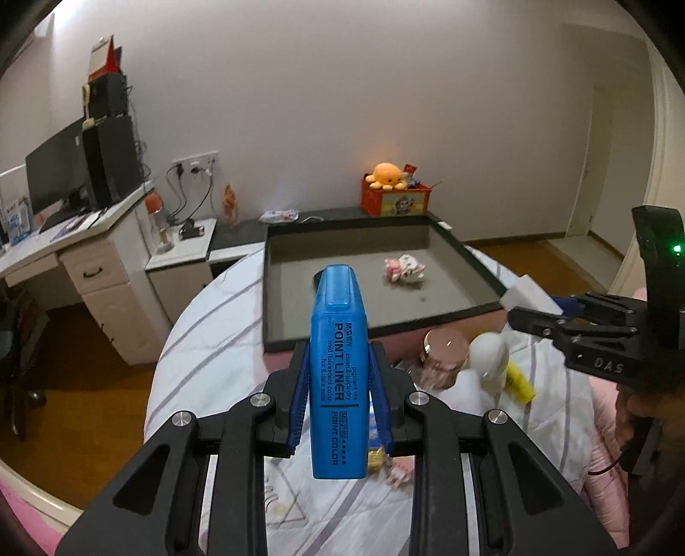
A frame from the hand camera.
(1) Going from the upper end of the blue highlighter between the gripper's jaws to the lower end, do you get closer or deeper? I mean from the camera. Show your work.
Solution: Ends: lower (340, 478); upper (339, 264)
Axis, upper to lower (right, down, forward): (0.01, 0.86, -0.52)
Result: Closer
